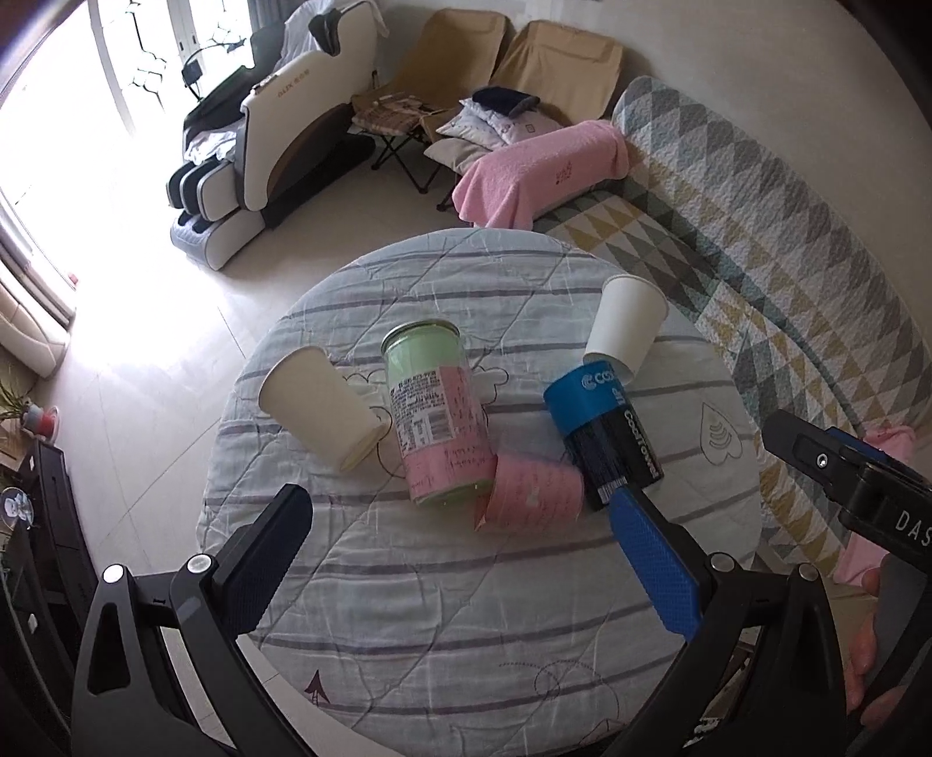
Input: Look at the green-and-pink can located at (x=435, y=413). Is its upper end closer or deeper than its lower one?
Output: Deeper.
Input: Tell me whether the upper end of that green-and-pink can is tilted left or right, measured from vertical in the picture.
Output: Left.
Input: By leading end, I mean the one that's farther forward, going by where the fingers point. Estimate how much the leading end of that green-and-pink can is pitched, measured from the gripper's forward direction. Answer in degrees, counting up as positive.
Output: 50
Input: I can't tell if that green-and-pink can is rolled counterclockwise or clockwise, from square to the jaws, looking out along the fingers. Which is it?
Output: Counterclockwise.
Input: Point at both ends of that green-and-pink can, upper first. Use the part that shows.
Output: (x=411, y=322) and (x=461, y=504)
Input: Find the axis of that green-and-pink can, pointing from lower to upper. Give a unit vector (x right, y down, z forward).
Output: [-0.28, -0.87, 0.40]
